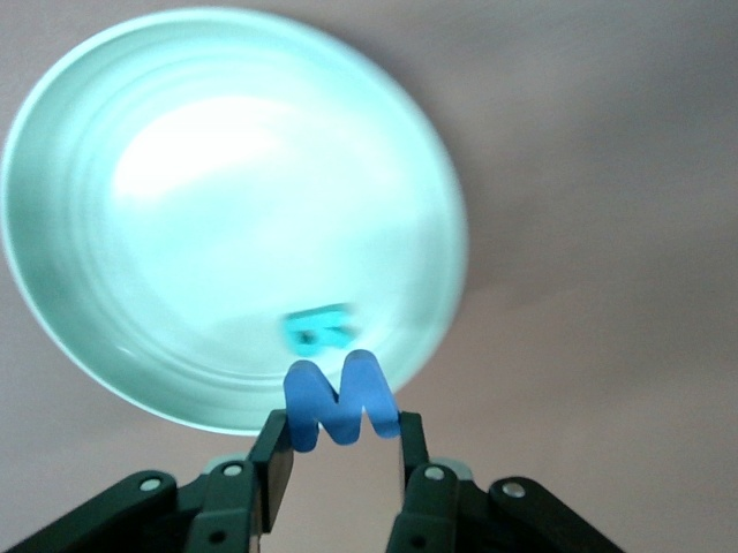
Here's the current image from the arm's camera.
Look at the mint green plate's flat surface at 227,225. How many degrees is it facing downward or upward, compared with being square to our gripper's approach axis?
Down by 19°

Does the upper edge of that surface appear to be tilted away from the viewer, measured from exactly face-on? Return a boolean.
False

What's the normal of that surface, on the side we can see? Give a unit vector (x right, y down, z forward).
x=0.02, y=0.40, z=-0.92

